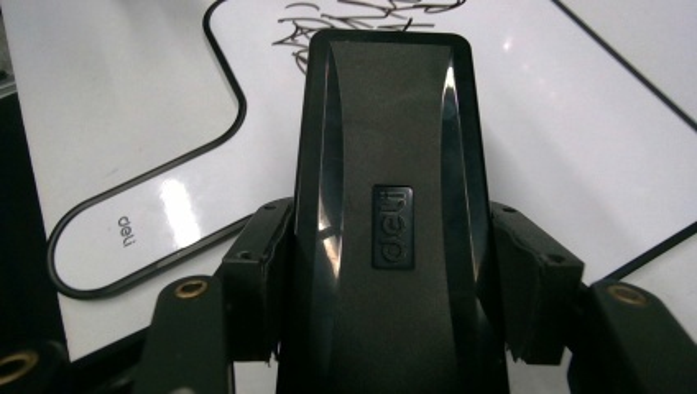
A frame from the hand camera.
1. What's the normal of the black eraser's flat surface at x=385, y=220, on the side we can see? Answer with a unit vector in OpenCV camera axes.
[-0.02, -0.32, -0.95]
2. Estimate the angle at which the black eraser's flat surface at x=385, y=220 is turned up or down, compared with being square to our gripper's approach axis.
37° up
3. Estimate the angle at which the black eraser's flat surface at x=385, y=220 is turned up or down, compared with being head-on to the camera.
15° up
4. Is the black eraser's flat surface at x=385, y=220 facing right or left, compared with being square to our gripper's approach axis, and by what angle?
2° left
